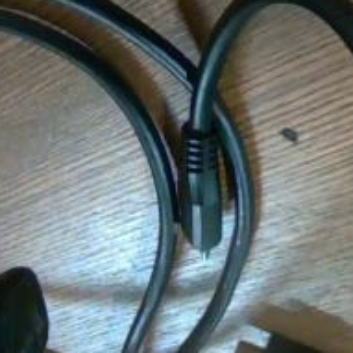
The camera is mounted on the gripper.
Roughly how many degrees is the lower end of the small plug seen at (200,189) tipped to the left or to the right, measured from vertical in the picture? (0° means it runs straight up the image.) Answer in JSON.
{"direction": "right", "degrees": 2}
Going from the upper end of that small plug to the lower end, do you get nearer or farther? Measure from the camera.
Farther.
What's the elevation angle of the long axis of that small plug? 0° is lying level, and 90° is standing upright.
1 deg.
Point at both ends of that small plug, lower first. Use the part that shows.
(203,256) and (198,123)
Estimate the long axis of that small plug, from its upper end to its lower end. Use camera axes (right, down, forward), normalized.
x=0.06, y=0.80, z=0.60
